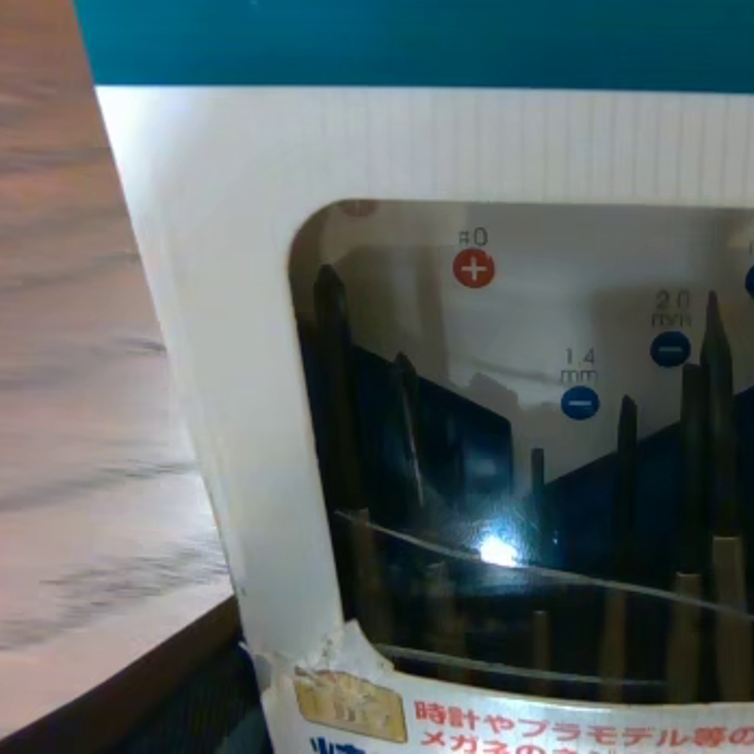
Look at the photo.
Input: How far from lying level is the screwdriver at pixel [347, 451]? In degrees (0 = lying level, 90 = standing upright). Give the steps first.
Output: Ends: upper [323, 265]; lower [373, 645]
Axis, lower to upper (right, down, forward): [-0.12, -0.98, -0.16]
Up: [-0.25, 0.43, -0.87]
Result: 15°
